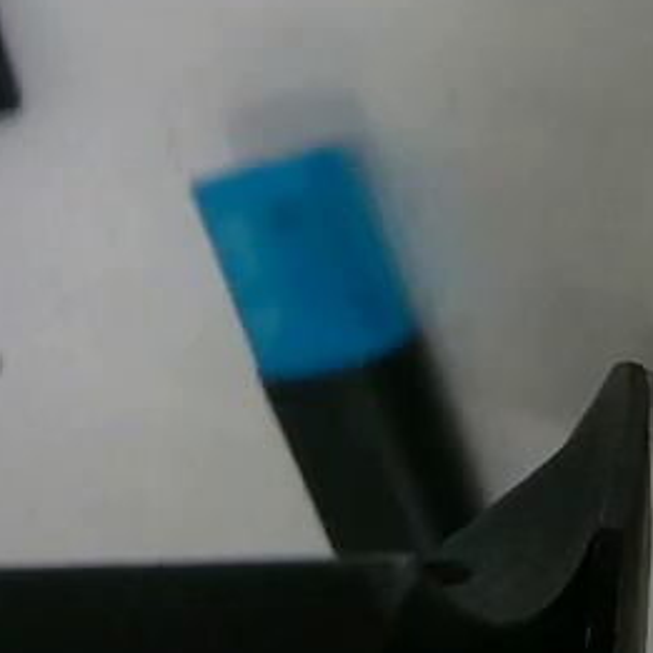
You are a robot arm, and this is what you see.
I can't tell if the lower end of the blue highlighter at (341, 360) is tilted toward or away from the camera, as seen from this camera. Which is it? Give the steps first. Ends: lower (416, 558); upper (267, 159)
Axis, upper to lower (right, down, forward): (0.33, 0.92, 0.18)
Result: away
